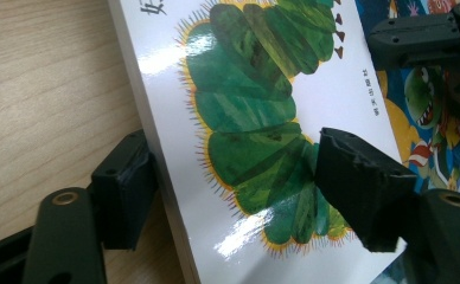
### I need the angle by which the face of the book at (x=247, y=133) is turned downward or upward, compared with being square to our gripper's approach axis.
Up by 25°.

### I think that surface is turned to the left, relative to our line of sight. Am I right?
No.

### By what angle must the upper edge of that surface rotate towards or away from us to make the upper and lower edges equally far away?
Turn it towards us by 10°.

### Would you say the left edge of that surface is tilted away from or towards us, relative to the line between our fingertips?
Towards.

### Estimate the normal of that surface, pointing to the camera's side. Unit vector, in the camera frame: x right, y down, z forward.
[0.50, -0.11, -0.86]

